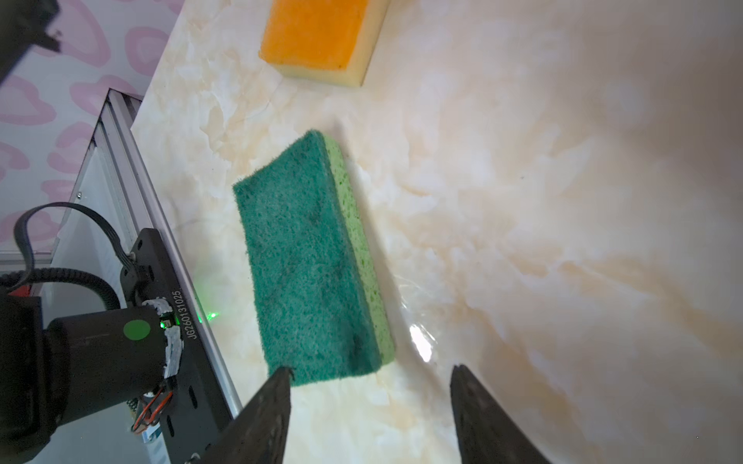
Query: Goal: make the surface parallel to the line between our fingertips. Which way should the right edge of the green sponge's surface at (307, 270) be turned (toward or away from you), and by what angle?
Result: turn it away from me by 30 degrees
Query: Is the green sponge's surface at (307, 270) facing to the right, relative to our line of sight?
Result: no
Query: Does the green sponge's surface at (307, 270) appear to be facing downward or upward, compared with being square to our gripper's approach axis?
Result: up
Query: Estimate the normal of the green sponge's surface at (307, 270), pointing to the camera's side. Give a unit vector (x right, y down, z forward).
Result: (-0.49, -0.07, -0.87)
